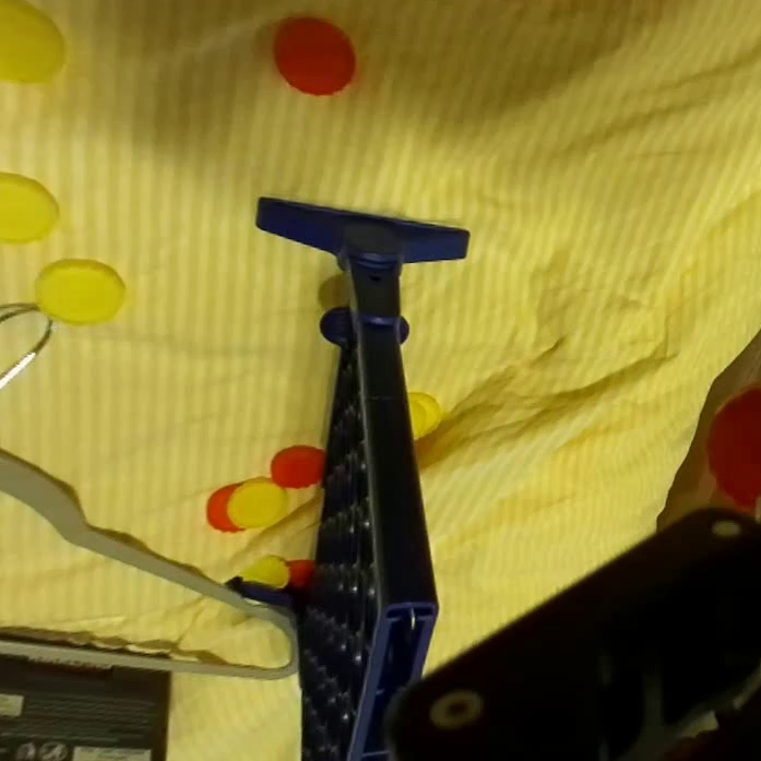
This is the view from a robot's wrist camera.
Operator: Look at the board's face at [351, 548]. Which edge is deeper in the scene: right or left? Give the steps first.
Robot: Normal (right, down, forward): (-0.99, -0.08, -0.13)
Result: the left edge
